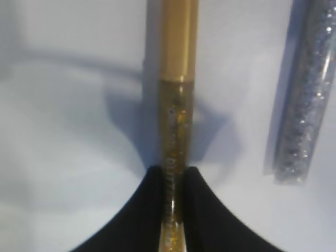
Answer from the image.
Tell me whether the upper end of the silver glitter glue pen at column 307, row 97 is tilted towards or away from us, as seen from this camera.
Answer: Towards
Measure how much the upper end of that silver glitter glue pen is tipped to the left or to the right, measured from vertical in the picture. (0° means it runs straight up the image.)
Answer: Right by 12 degrees
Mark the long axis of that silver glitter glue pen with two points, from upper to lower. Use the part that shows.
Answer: column 328, row 0 and column 287, row 185
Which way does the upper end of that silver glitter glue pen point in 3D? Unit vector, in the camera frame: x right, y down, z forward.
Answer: [0.01, -0.91, -0.41]
